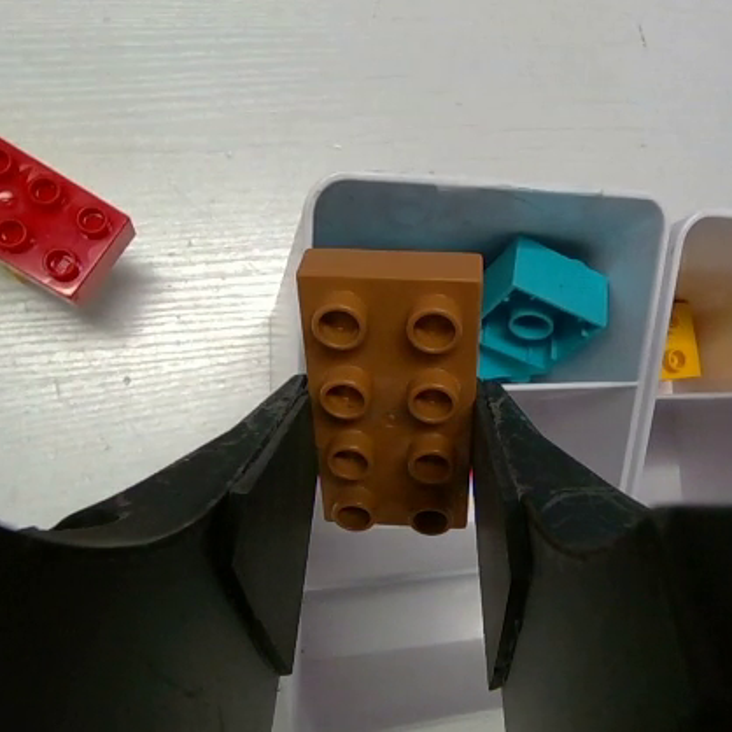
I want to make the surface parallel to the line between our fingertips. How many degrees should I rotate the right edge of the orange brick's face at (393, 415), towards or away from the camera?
Turn it 2 degrees away from the camera

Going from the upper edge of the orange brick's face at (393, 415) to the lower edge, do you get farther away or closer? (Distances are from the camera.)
Farther away

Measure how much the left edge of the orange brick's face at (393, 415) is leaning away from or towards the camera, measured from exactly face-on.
6 degrees away

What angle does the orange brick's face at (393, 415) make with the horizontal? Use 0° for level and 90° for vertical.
47 degrees

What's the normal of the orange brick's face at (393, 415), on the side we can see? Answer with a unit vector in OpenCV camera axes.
[-0.11, 0.60, -0.79]

